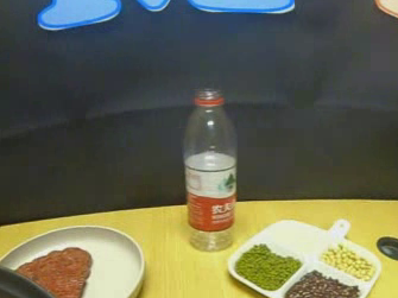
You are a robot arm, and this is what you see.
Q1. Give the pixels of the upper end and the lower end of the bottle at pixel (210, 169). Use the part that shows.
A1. (207, 89) and (212, 249)

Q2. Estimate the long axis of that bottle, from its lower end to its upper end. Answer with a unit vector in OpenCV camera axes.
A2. (-0.03, -0.98, -0.17)

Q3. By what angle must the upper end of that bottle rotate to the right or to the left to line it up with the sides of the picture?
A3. turn it 2° right

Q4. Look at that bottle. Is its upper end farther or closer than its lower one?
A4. closer

